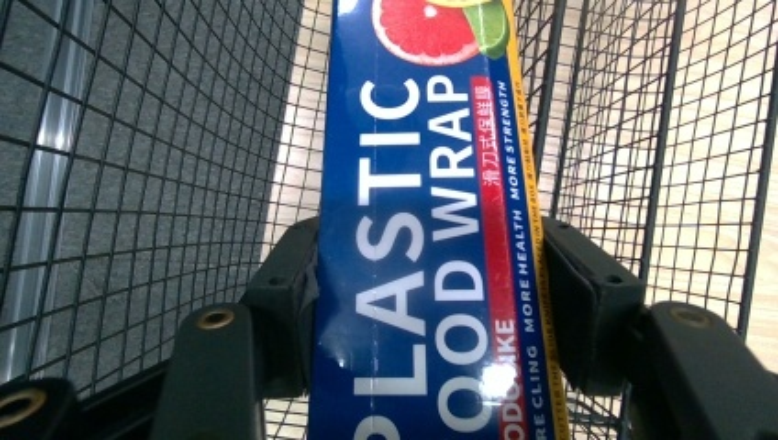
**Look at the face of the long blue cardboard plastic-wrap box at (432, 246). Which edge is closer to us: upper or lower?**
lower

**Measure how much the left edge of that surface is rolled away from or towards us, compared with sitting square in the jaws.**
2 degrees away

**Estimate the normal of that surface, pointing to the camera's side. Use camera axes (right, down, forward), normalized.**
x=-0.04, y=-0.29, z=-0.96

